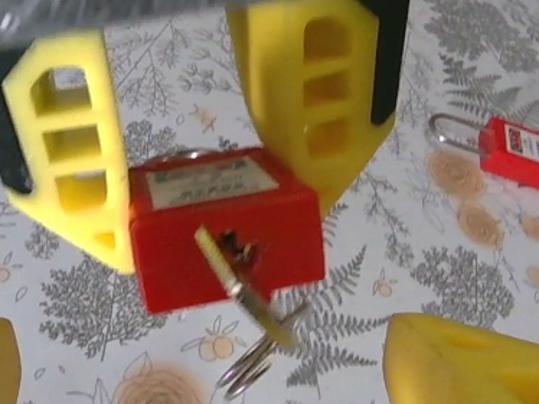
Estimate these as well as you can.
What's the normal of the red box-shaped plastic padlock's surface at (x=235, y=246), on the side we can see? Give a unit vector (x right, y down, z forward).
(0.28, 0.27, -0.92)
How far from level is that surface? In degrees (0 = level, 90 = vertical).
51 degrees
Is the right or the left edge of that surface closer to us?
the left edge
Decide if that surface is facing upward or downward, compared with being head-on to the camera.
downward
